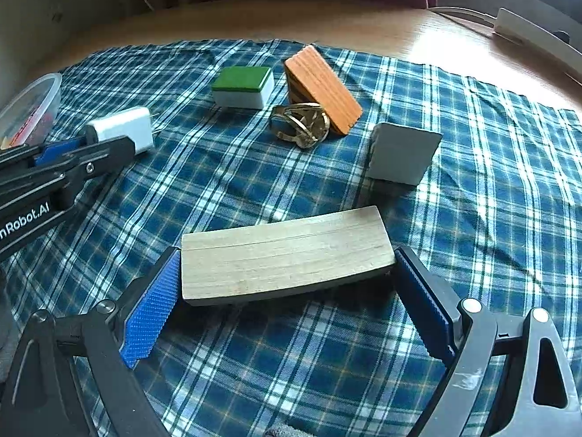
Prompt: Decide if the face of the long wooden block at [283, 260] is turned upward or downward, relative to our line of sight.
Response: up

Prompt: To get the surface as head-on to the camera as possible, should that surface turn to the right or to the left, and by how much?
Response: turn it 3 deg right

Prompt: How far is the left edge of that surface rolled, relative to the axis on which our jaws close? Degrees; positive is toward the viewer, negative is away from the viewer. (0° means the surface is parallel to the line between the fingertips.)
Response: -2

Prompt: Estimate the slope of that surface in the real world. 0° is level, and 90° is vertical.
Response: 4 deg

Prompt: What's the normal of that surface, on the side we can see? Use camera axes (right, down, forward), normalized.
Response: x=-0.02, y=-0.49, z=-0.87

